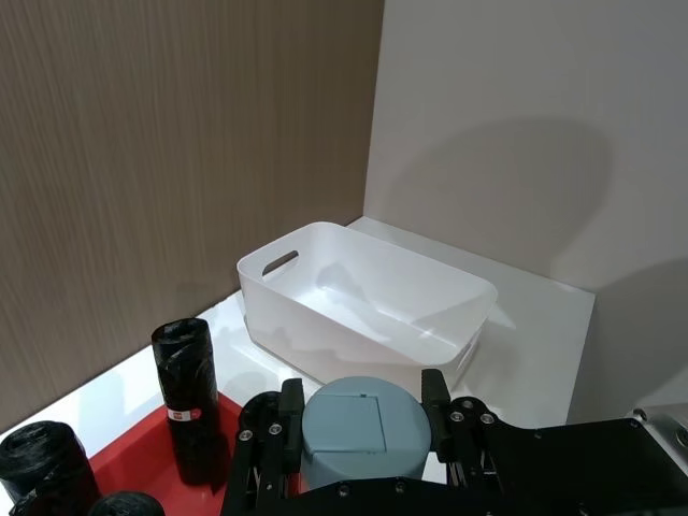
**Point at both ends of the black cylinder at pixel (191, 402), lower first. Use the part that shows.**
(206, 490) and (177, 320)

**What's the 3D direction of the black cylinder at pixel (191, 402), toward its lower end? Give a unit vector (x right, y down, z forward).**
[0.00, 0.93, 0.37]

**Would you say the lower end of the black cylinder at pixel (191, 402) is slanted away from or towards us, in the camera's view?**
away from us

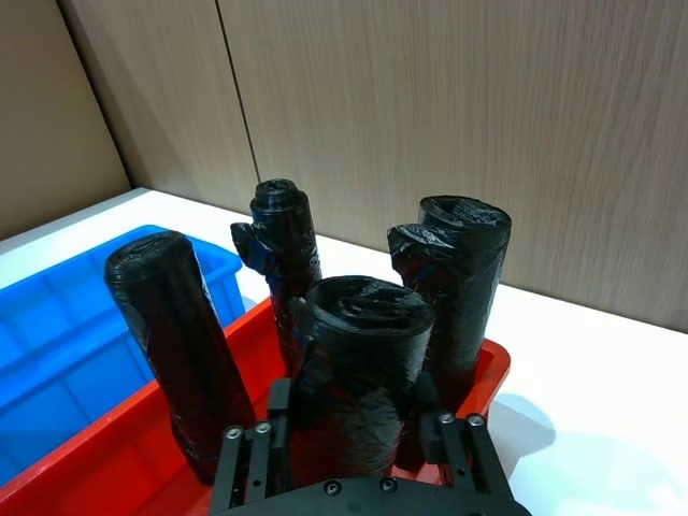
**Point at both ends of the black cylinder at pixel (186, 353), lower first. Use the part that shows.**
(233, 471) and (140, 238)

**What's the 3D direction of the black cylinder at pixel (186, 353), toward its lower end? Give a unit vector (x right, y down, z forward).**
[0.14, 0.88, 0.46]

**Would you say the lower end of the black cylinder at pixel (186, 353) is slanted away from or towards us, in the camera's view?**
away from us

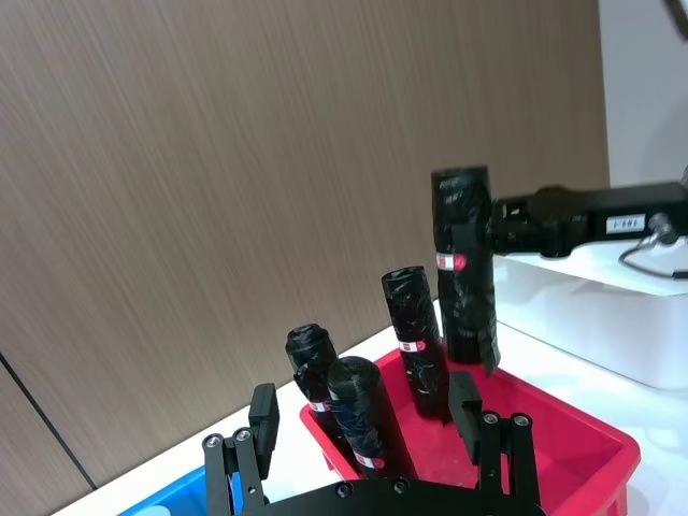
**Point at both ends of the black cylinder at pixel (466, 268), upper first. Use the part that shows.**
(460, 167) and (471, 371)

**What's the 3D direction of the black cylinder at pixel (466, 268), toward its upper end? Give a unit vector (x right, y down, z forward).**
[-0.10, -0.98, -0.19]

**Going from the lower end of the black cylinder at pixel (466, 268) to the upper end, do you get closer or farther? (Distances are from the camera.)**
closer

